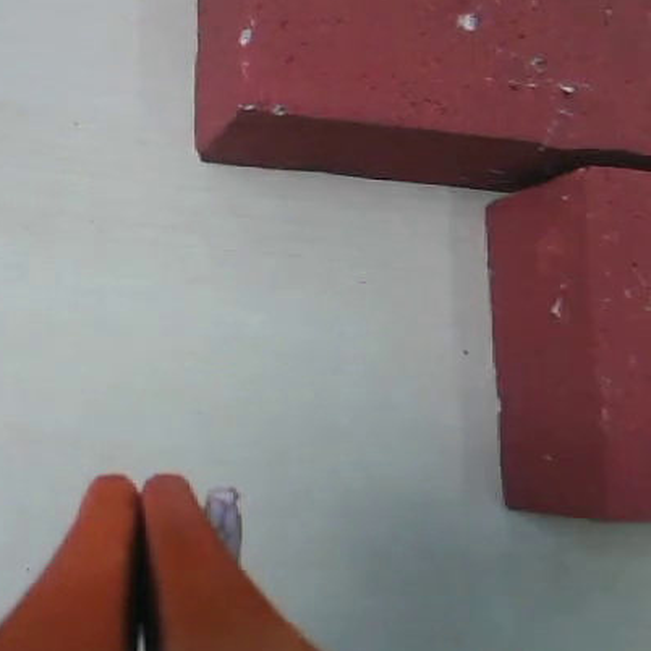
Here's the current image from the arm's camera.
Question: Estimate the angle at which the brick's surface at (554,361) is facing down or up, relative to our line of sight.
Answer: 2 degrees up

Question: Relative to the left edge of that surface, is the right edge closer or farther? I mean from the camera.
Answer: Closer

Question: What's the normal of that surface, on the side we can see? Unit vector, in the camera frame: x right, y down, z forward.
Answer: x=-0.87, y=-0.04, z=-0.49

